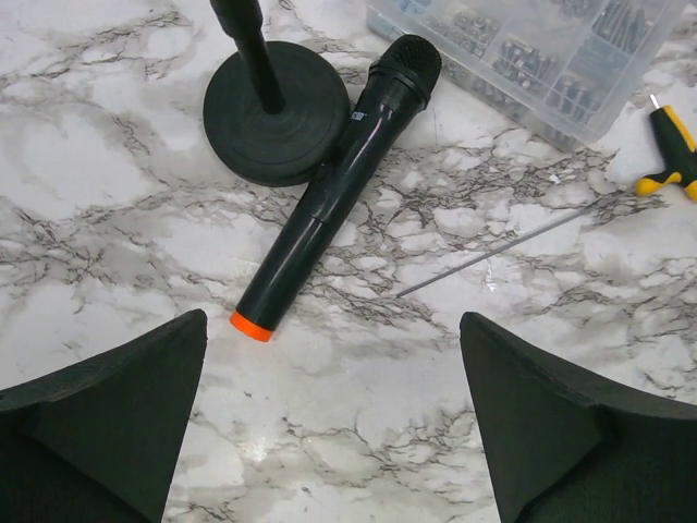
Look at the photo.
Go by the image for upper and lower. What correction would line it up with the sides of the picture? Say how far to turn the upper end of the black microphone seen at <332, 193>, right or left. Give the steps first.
Ends: upper <427, 41>; lower <245, 333>
Result: turn it 32° left
